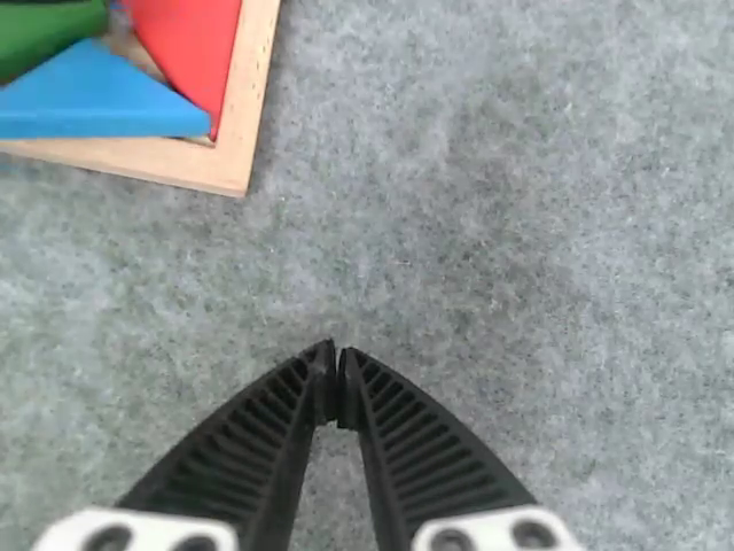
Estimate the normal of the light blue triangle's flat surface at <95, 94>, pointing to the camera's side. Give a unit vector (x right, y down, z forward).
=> [0.28, -0.35, -0.89]
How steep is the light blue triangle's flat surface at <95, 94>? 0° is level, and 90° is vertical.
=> 16°
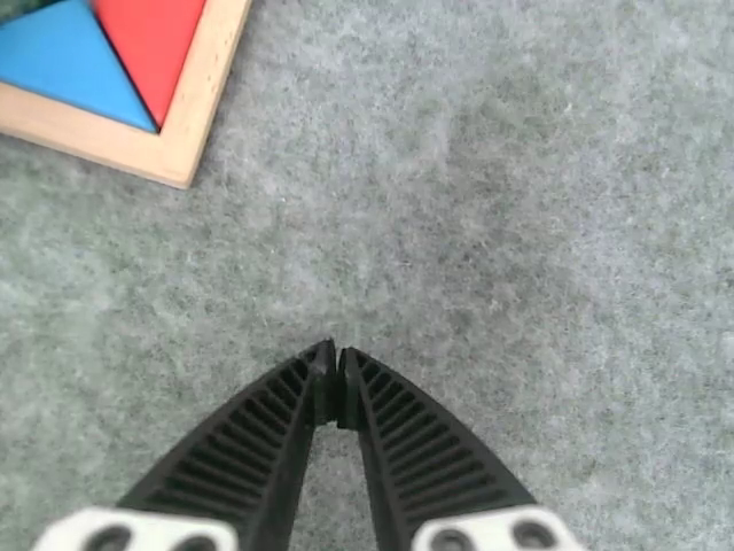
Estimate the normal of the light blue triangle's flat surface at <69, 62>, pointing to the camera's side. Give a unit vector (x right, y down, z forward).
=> [0.27, 0.01, -0.96]
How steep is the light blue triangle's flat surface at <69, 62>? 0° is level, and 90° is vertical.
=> 6°
